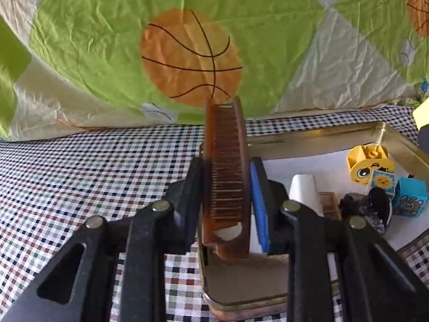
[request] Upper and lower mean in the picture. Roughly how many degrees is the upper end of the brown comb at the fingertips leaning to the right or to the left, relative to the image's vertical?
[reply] 0°
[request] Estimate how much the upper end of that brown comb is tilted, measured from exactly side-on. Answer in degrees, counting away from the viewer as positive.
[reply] 21
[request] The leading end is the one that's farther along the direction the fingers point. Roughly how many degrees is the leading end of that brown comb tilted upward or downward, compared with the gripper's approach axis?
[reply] up by 38°
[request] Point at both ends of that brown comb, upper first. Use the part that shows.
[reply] (225, 98) and (225, 258)
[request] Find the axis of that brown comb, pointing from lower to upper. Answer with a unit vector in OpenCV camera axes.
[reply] (0.02, -0.92, 0.39)
